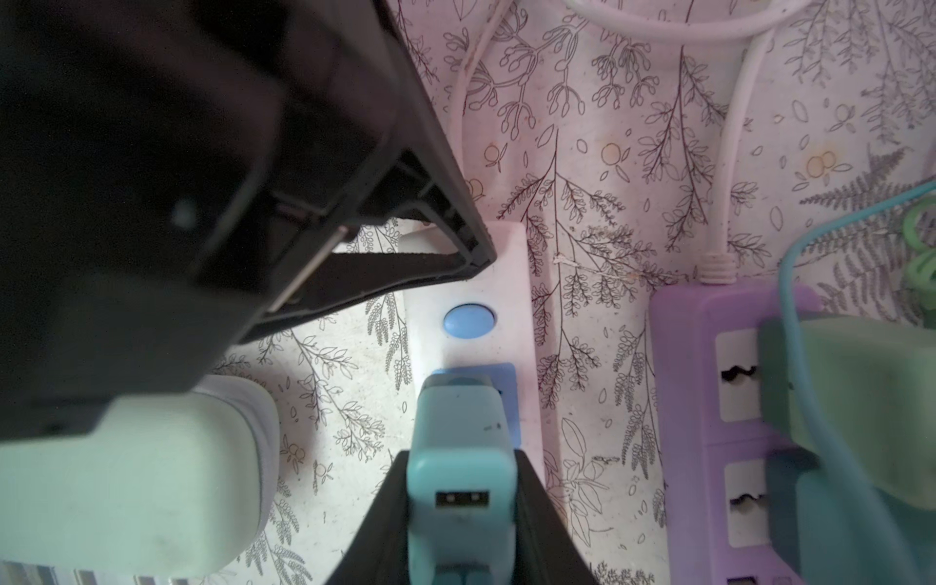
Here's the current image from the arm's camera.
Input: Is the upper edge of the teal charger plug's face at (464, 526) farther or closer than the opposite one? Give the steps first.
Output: Normal (right, down, forward): x=0.04, y=0.08, z=-1.00
Result: Closer
